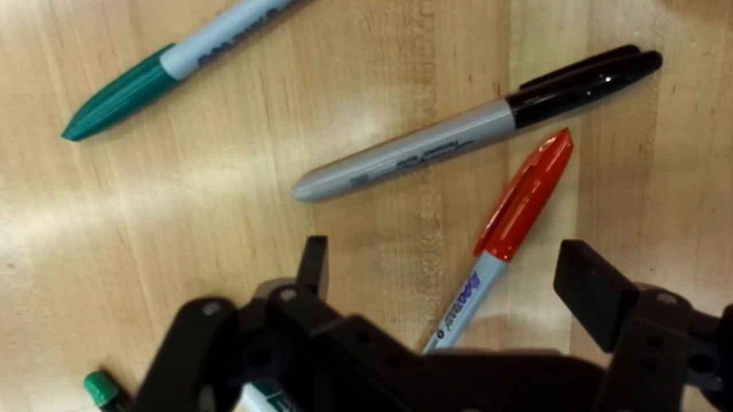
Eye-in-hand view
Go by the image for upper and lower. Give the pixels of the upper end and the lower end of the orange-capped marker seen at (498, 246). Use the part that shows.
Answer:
(566, 128) and (433, 359)
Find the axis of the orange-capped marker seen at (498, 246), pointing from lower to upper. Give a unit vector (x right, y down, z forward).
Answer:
[0.41, -0.88, -0.25]
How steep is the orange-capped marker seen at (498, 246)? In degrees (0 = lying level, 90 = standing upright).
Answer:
3 degrees
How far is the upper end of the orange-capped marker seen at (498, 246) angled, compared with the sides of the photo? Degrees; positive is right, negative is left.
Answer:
30
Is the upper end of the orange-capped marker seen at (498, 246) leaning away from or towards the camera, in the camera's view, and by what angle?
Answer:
towards the camera by 12 degrees
